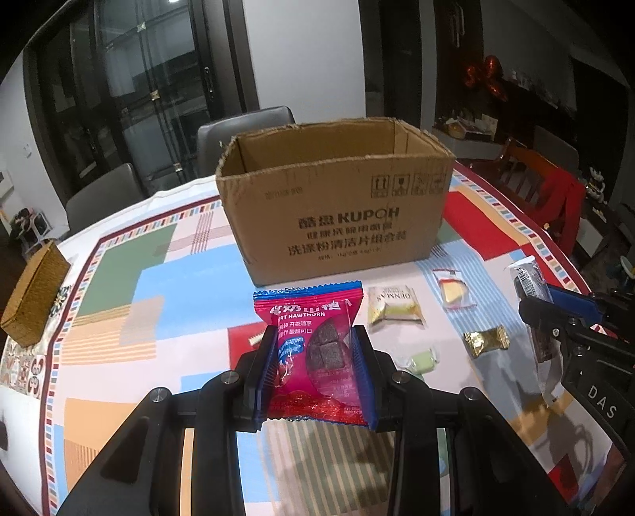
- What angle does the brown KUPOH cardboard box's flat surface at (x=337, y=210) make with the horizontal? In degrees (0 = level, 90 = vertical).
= 87 deg
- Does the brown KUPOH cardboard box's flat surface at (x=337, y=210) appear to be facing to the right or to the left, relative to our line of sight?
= Right
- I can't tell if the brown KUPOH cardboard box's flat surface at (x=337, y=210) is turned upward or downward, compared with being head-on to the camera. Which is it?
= Down
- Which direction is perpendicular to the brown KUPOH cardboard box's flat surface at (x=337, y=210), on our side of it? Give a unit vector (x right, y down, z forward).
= [0.14, 0.71, -0.69]
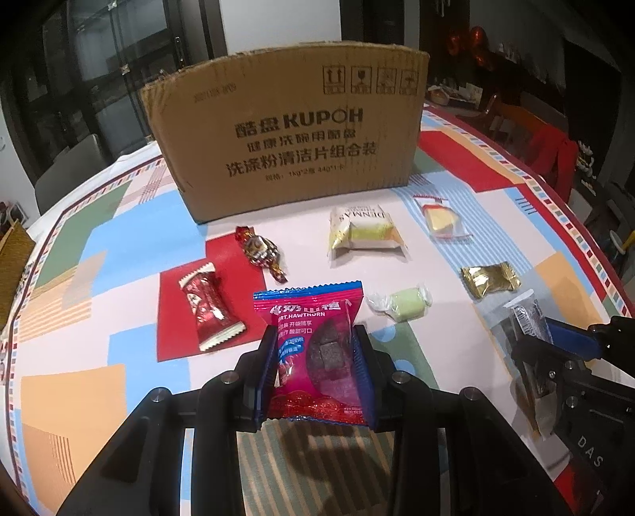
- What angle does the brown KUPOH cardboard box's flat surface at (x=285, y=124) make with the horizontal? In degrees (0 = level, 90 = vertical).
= 87 deg
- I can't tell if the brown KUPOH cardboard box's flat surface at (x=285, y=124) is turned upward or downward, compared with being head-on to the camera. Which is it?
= Down
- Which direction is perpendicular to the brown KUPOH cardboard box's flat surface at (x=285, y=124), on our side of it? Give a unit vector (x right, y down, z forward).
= [0.21, 0.78, -0.59]
